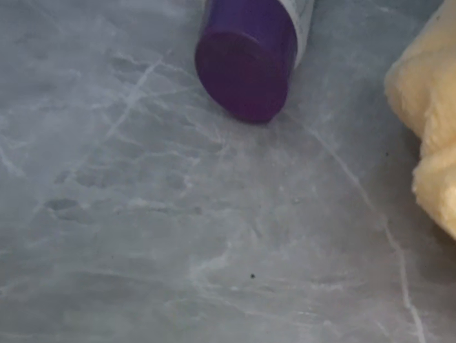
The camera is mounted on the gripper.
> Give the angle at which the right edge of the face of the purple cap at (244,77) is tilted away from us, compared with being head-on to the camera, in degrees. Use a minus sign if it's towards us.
-10
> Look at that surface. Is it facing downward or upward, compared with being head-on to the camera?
Down
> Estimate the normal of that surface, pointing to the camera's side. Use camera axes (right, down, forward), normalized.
[-0.16, 0.67, -0.72]
